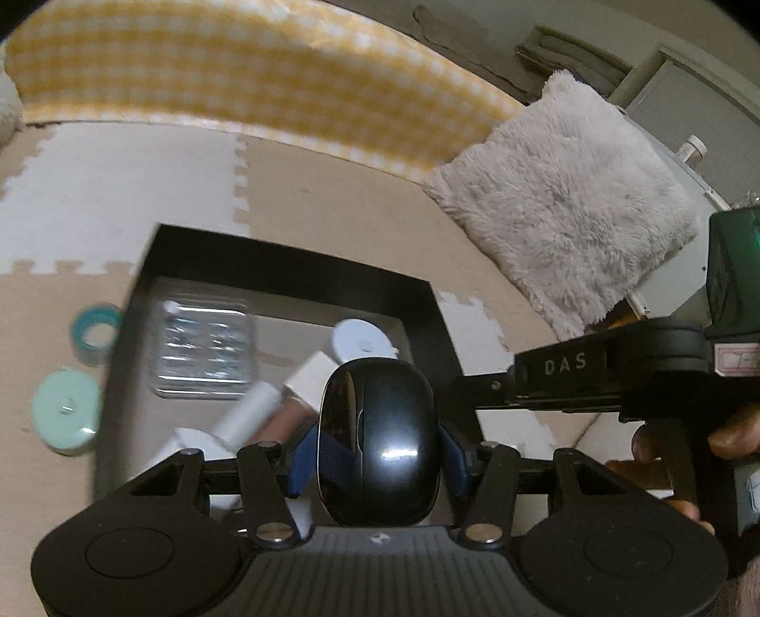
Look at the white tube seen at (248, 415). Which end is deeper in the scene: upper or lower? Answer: upper
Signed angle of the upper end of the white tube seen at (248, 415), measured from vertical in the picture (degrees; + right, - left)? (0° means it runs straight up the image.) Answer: 40
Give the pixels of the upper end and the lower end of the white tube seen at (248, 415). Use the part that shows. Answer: (273, 385) and (223, 445)
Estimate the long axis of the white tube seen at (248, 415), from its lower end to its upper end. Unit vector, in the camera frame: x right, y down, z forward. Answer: (0.38, -0.51, 0.77)
